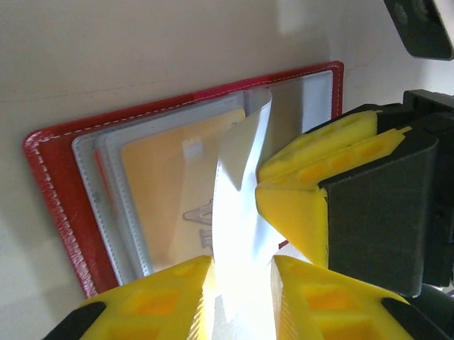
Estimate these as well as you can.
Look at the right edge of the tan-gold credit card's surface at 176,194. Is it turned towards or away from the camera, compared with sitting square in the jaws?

away from the camera

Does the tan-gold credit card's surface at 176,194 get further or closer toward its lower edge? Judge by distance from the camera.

further

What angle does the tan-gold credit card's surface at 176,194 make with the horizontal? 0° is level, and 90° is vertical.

3°

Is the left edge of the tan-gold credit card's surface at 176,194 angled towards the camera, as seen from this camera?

yep

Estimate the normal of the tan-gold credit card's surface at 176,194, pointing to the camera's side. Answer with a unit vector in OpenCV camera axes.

(0.56, 0.29, -0.78)

